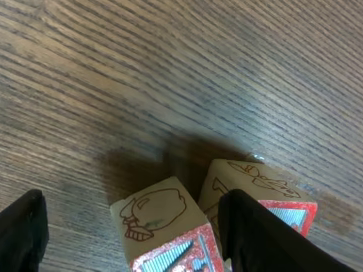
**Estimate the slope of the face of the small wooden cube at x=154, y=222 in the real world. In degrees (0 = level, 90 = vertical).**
89°

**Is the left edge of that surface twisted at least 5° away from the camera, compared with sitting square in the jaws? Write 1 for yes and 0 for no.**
1

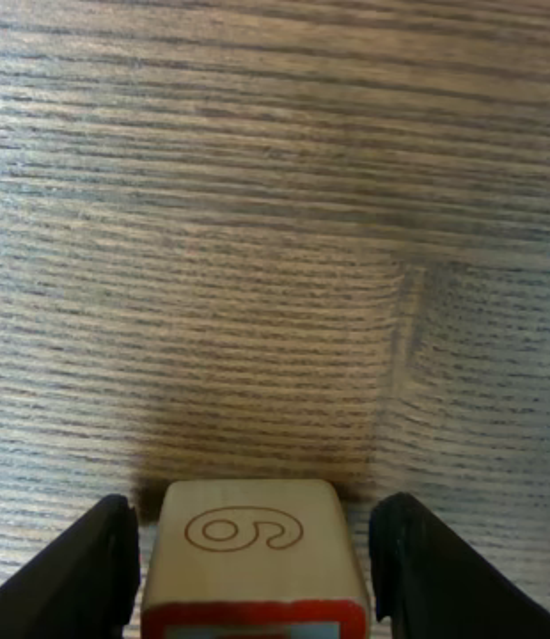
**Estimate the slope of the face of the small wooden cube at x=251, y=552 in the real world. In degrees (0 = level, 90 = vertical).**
87°

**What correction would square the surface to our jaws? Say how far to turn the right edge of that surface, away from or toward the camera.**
0°

